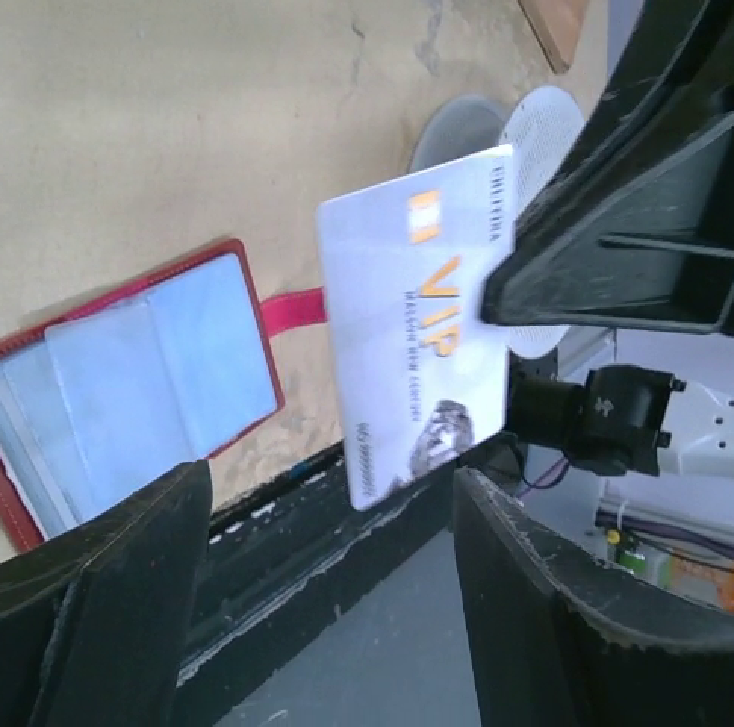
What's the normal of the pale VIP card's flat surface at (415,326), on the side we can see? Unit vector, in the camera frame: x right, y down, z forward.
[0.55, 0.40, -0.73]
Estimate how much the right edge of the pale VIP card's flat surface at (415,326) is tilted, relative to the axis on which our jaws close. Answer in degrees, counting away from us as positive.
33
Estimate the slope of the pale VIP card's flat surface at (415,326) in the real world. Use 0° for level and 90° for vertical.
21 degrees.
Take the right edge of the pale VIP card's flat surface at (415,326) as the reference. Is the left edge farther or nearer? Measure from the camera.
Nearer.
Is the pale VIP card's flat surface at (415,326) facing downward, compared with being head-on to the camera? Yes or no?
Yes.
